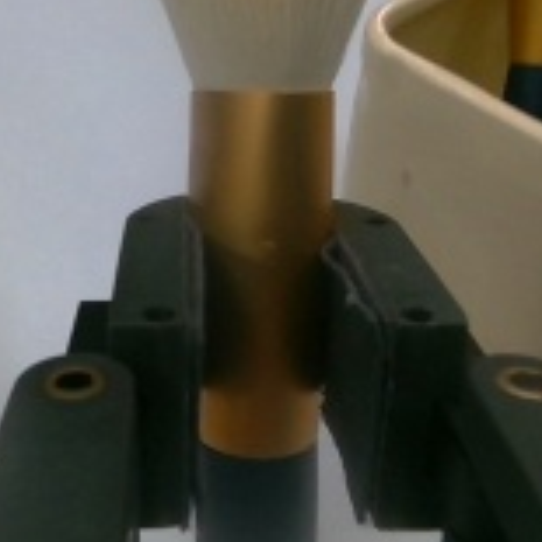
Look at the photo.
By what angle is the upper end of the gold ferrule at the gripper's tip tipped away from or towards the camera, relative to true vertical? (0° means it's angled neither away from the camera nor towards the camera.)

away from the camera by 35 degrees

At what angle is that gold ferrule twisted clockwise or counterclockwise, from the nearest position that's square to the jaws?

0 degrees

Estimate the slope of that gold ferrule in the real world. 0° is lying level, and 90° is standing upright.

55 degrees

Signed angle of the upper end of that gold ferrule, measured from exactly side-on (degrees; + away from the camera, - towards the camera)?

-14

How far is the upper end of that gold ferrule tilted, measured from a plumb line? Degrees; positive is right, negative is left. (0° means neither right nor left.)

-1

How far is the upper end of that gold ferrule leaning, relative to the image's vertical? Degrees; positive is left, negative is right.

-1

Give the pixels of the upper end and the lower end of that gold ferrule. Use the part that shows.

(266, 92) and (259, 457)

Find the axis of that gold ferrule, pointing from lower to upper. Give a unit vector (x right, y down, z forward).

[0.02, -0.98, -0.22]

